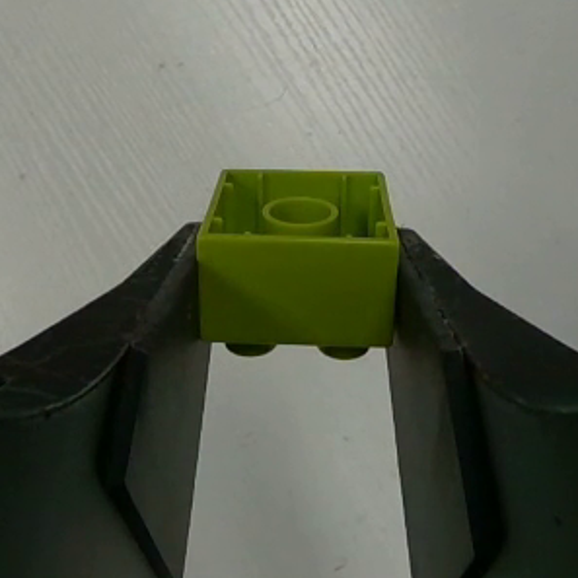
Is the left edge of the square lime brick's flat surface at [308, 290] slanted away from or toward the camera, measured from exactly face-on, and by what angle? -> 2 degrees away
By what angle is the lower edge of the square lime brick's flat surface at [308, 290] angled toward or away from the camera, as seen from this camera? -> 29 degrees away
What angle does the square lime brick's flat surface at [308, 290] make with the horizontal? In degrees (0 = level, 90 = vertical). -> 30 degrees
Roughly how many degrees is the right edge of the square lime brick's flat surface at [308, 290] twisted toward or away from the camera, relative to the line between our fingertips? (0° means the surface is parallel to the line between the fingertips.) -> 1 degree toward
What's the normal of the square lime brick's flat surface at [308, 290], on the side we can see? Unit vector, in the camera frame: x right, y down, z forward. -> (-0.05, 0.48, -0.88)
